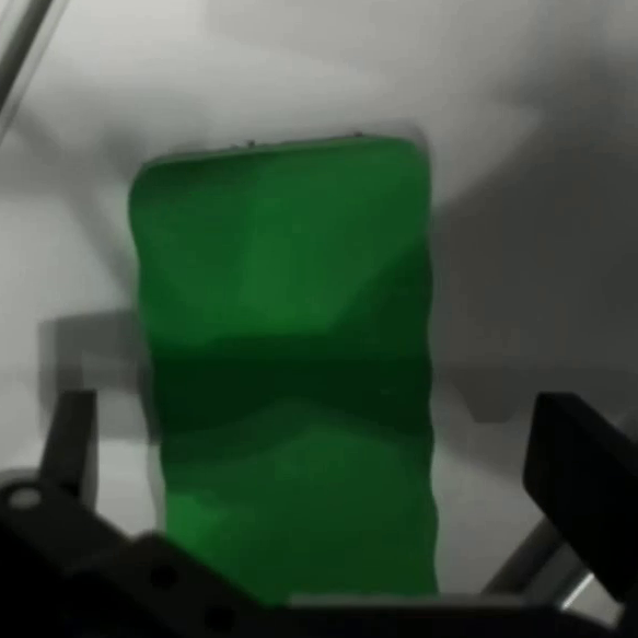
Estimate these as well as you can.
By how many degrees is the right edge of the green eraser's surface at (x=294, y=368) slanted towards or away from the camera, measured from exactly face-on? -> away from the camera by 7 degrees
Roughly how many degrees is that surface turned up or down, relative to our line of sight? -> down by 18 degrees
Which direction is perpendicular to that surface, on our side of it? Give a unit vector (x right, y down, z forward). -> [0.15, 0.24, -0.96]
